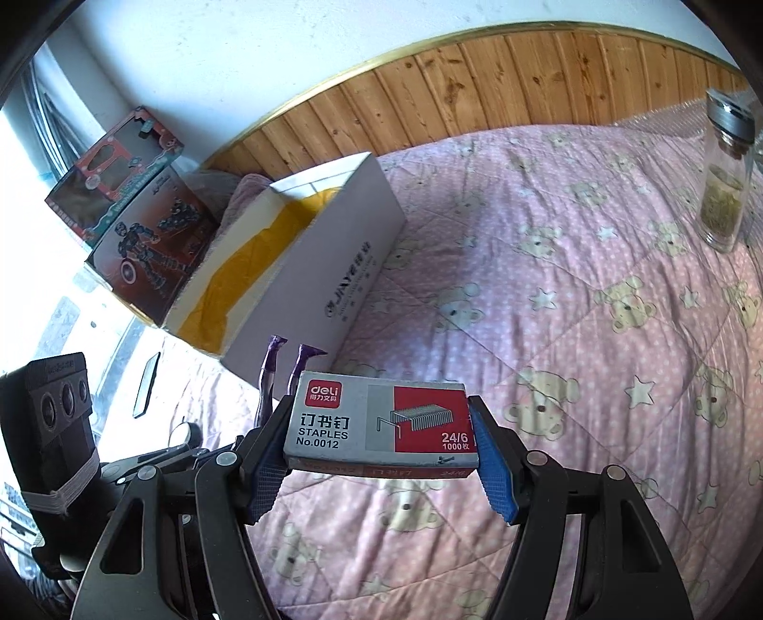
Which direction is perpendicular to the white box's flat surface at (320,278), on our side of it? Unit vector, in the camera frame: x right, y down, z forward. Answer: (0.84, 0.07, -0.54)
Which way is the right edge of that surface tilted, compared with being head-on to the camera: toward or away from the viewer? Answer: away from the viewer
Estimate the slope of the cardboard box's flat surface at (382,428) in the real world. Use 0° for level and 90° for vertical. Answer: 32°
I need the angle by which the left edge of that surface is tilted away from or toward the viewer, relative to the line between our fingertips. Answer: 5° toward the viewer
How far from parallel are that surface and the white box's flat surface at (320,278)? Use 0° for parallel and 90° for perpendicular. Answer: 69°
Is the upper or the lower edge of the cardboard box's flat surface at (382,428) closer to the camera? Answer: the lower edge
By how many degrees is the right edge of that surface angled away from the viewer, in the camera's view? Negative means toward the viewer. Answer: 6
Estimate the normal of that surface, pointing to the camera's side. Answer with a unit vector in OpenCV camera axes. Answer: (0.09, -0.78, -0.62)
